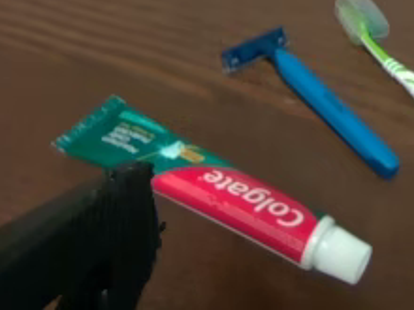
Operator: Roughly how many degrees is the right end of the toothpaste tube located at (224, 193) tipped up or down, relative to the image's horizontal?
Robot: down by 30 deg
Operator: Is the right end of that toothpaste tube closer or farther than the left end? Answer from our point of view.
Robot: closer
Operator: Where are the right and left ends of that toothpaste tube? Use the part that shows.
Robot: (363, 271) and (79, 110)
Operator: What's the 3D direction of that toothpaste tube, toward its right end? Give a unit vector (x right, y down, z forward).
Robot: x=0.75, y=0.45, z=-0.48
